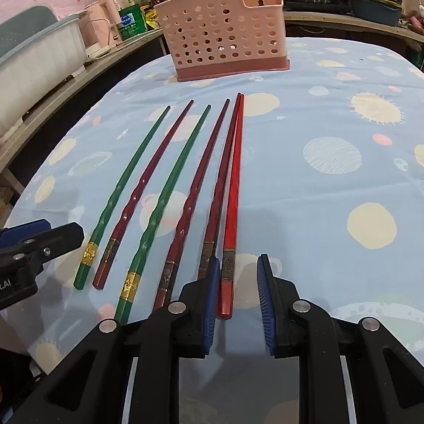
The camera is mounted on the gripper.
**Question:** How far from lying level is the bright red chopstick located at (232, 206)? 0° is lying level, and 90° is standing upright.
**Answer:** 1 degree

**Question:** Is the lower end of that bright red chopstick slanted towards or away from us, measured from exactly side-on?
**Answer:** towards

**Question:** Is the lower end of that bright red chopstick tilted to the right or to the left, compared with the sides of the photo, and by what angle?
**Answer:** 4 degrees left

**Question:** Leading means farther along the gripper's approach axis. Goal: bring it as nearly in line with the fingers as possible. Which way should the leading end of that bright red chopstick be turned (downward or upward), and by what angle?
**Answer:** turn it 39 degrees down

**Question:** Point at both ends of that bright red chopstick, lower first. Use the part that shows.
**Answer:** (225, 319) and (240, 93)

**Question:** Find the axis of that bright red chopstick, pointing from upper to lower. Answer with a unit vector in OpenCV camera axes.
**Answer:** [-0.11, 0.82, -0.57]

